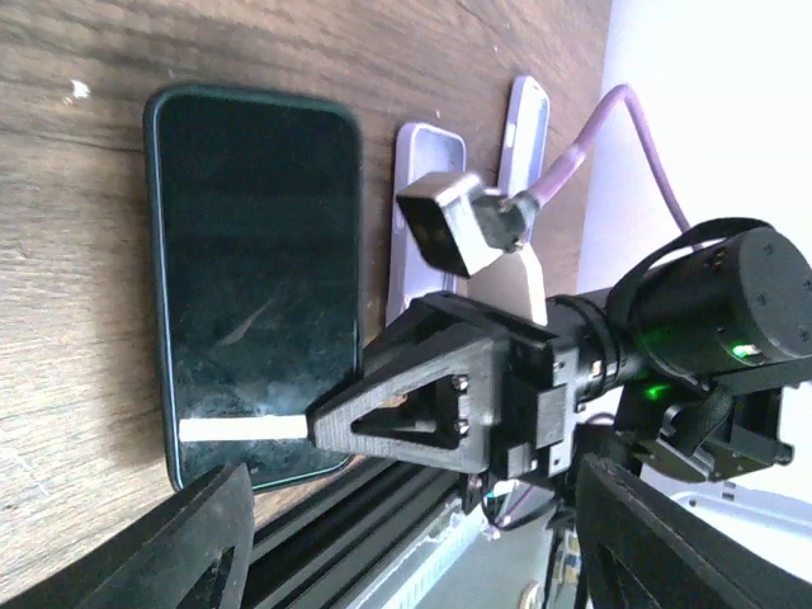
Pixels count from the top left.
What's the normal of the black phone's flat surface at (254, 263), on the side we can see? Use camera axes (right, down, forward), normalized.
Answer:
x=0.47, y=0.12, z=-0.88
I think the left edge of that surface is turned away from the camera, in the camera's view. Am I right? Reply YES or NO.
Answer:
NO
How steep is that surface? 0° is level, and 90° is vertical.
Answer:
29°
